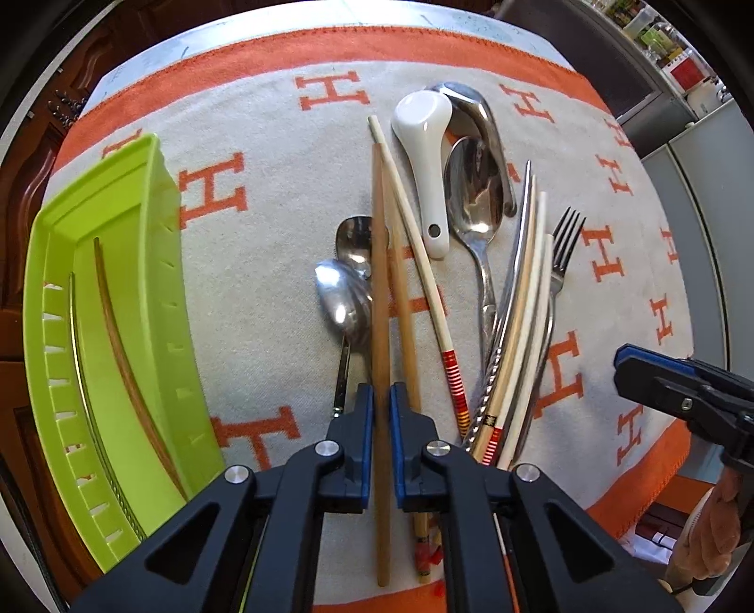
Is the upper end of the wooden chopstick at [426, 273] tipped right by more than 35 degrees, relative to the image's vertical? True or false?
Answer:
False.
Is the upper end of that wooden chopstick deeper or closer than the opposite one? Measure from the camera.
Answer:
Deeper.
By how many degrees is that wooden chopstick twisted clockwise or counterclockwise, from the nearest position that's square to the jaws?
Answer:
16 degrees counterclockwise.
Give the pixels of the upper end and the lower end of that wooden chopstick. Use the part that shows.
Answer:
[371, 115] and [466, 436]
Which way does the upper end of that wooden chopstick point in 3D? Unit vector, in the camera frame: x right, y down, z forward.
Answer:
x=-0.25, y=-0.96, z=0.12
